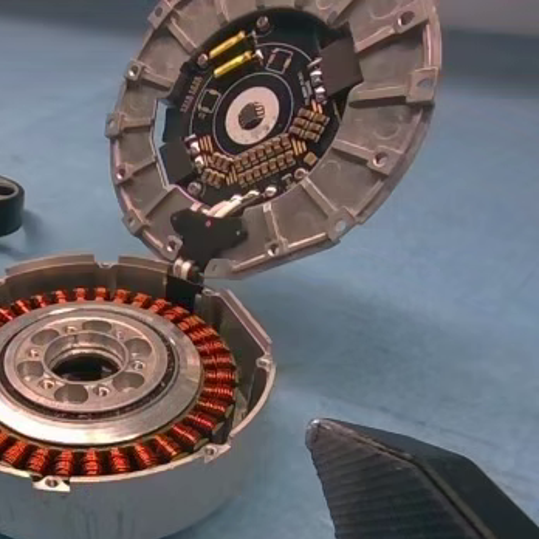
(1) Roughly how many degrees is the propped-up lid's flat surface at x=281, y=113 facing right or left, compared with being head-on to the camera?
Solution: left by 20°
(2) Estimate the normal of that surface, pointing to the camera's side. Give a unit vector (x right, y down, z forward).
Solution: x=-0.33, y=-0.07, z=-0.94
